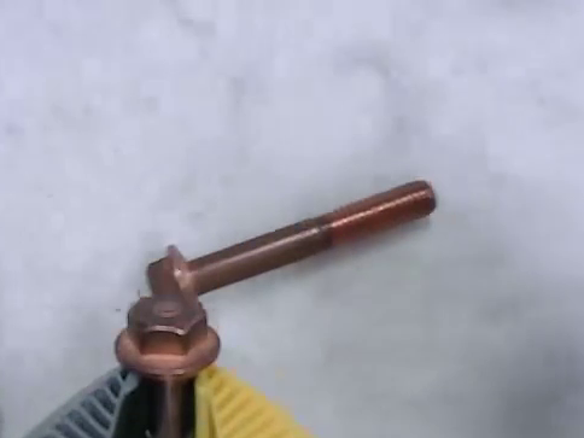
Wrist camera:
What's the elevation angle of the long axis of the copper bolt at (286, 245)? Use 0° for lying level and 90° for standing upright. 3 degrees.
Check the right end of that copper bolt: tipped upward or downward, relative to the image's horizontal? Up.
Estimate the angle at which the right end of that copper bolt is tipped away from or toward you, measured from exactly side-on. Away by 3 degrees.
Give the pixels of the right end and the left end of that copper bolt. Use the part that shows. (434, 195) and (152, 291)
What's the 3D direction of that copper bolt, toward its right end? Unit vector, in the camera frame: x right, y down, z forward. [0.94, -0.32, 0.07]
